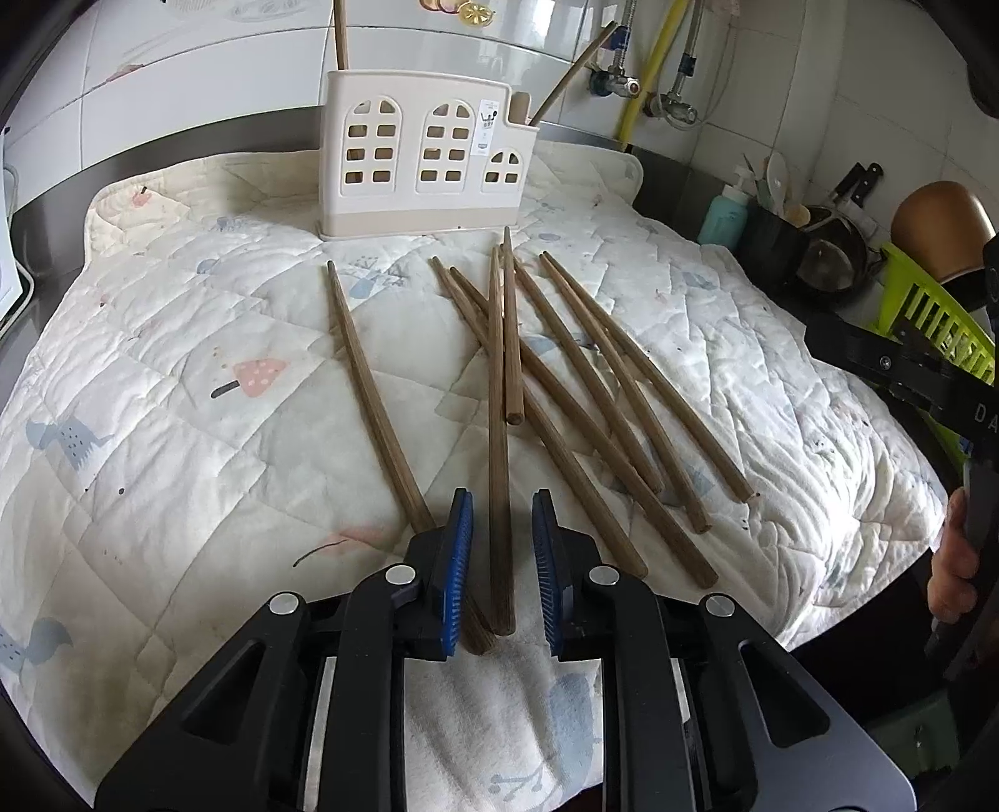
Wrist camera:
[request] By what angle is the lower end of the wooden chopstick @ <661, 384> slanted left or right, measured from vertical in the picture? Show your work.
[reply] Ends: lower <748, 499>; upper <563, 276>
Result: 40 deg right
